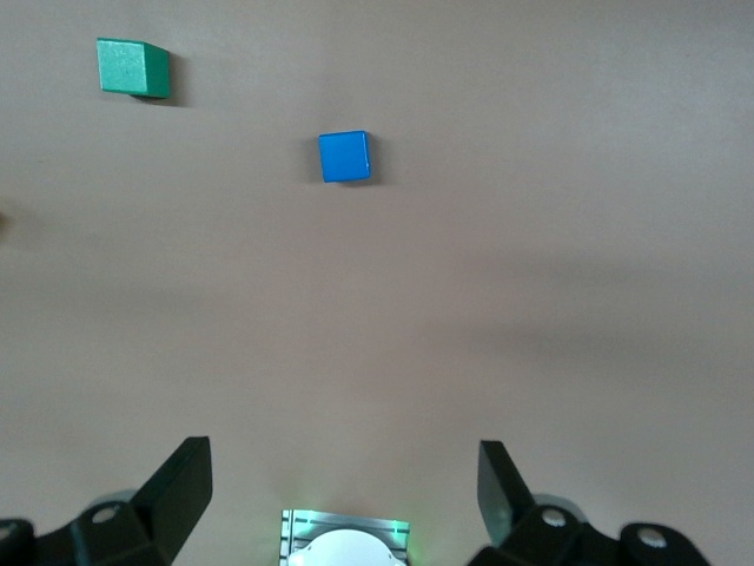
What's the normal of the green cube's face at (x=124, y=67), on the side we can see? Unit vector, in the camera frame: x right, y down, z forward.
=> [-0.02, 0.32, -0.95]
